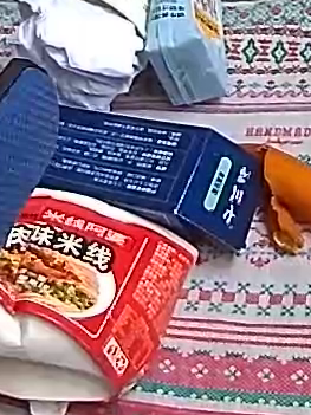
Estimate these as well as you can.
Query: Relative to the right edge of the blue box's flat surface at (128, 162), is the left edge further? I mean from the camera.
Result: Yes.
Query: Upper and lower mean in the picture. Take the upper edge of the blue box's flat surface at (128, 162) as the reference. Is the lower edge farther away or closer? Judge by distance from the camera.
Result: Closer.
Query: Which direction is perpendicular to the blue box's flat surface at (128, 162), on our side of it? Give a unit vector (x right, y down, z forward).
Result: x=-0.23, y=-0.58, z=-0.78
